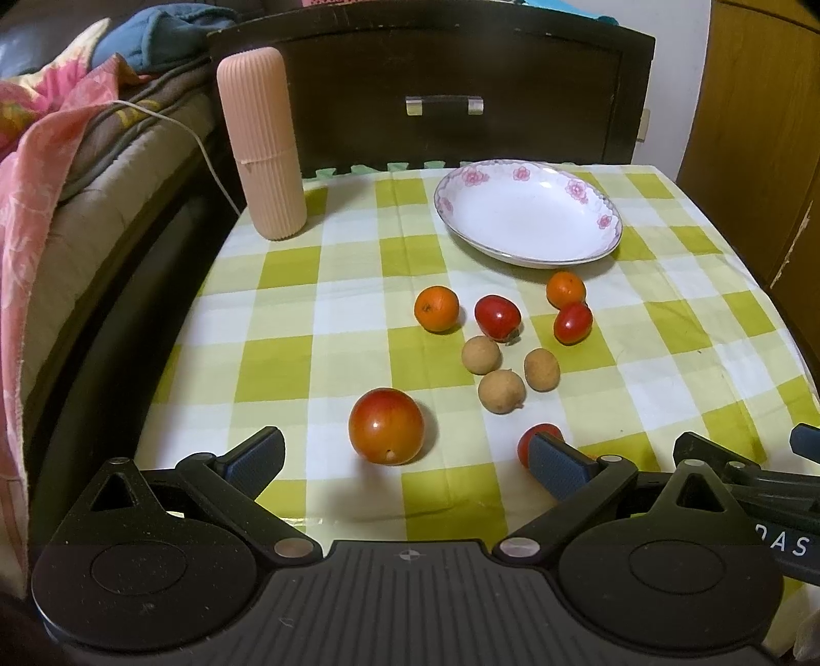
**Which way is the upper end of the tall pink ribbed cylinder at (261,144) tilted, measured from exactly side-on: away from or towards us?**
Towards

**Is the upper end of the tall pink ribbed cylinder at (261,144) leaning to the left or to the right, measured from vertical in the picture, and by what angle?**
Left by 13 degrees

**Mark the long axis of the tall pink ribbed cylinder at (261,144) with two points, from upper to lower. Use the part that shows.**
(243,52) and (284,237)

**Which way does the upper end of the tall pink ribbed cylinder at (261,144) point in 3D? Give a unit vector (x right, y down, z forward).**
x=-0.01, y=-0.64, z=-0.76

